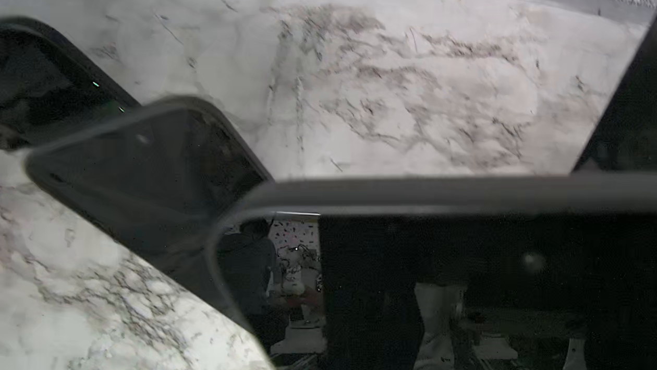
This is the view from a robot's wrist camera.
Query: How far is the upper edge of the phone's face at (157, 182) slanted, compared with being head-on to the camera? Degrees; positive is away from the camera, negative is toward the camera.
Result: -38
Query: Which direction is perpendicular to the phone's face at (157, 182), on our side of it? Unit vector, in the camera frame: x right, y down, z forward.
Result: x=0.12, y=0.60, z=-0.80
